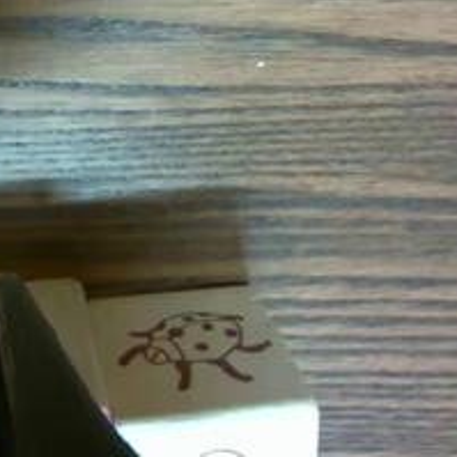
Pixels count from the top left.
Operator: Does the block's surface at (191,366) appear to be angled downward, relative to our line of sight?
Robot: no
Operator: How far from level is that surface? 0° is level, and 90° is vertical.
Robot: 90 deg
